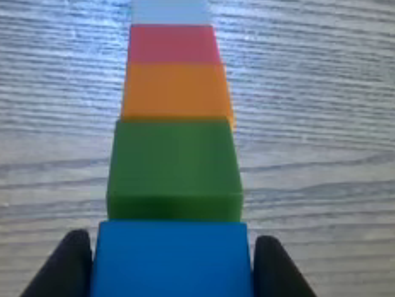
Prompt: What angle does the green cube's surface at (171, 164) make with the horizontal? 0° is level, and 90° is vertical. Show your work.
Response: Normal (right, down, forward): (0.02, -0.79, -0.61)
Up: (0.07, 0.57, -0.82)
Result: 87 degrees

